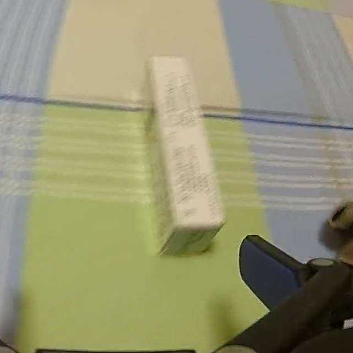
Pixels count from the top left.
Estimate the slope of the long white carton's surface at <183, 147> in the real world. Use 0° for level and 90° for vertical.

6°

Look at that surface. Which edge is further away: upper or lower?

upper

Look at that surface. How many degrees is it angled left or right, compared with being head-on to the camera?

right by 9°

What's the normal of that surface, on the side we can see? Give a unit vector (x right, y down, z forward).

[0.12, -0.53, -0.84]

